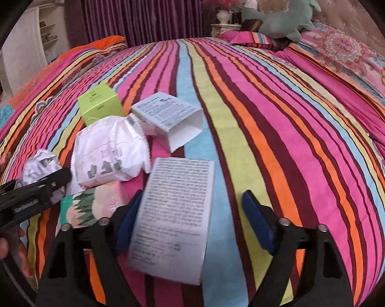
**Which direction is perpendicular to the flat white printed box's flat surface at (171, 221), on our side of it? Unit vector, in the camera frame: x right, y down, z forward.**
(-0.02, -0.61, -0.80)

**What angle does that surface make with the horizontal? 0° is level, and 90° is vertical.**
3 degrees.

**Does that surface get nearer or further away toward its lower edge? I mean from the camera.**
Nearer.

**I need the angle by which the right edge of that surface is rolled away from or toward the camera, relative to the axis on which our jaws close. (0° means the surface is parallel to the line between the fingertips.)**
1 degree toward.

